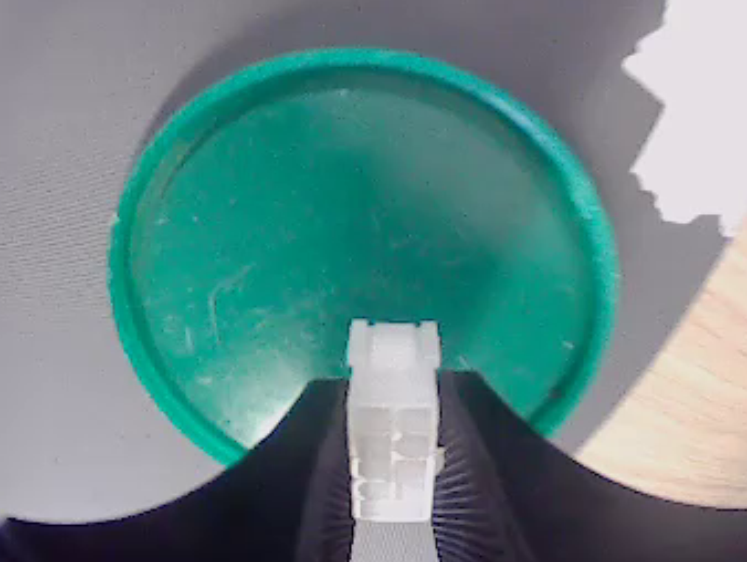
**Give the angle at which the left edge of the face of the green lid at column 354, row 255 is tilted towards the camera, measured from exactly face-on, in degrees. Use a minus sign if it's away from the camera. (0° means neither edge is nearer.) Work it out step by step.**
Normal (right, down, forward): (0.04, 0.24, -0.97)
Result: 1

